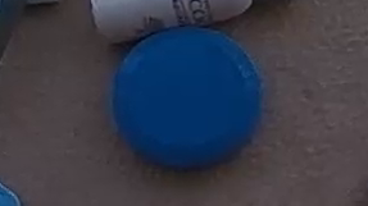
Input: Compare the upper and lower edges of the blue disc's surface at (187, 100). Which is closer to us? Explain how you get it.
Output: Normal (right, down, forward): x=-0.10, y=-0.27, z=-0.96
Result: Lower
